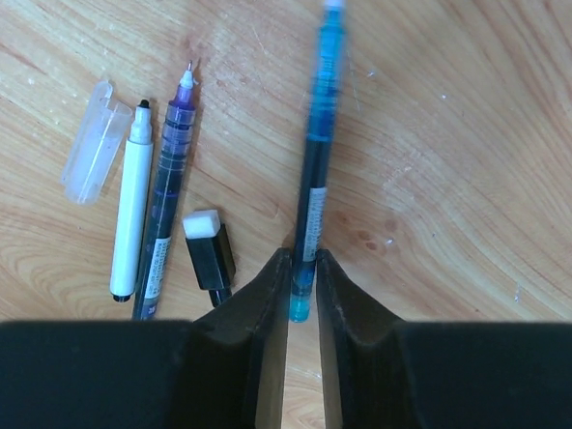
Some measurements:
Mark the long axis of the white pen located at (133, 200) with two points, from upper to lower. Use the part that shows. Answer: (145, 99) and (121, 301)
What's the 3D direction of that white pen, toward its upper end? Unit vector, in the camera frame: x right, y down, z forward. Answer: (0.25, -0.89, -0.37)
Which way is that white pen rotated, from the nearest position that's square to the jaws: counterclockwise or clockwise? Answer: clockwise
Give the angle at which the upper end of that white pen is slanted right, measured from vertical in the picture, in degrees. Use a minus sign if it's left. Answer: 7
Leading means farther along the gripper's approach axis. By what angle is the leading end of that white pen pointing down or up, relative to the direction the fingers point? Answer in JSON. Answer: {"direction": "up", "degrees": 61}
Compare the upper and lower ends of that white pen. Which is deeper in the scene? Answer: lower
